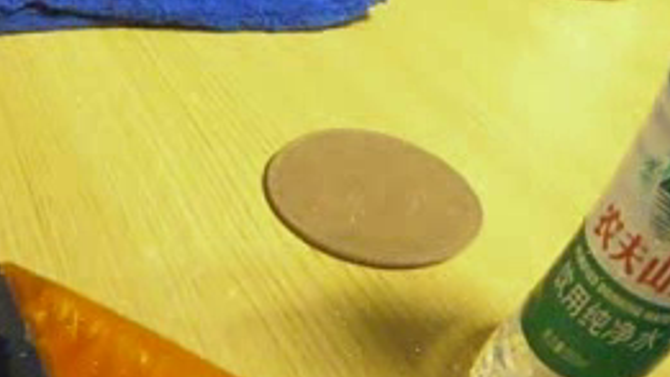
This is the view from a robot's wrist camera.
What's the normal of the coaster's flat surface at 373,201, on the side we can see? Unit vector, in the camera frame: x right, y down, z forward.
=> [0.32, -0.74, -0.59]
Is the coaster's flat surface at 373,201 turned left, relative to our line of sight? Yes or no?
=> No
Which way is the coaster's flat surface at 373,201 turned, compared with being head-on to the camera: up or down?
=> Up
